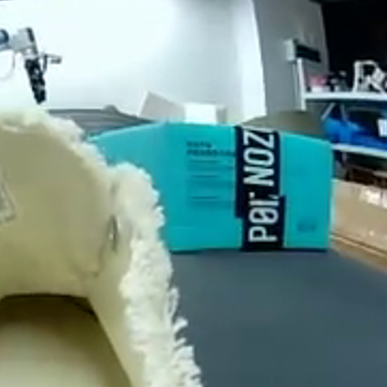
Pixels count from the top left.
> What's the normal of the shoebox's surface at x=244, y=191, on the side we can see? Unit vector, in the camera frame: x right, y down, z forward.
x=0.44, y=0.09, z=-0.90
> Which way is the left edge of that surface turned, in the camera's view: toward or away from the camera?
Toward the camera
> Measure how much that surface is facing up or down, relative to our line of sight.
Down by 7 degrees
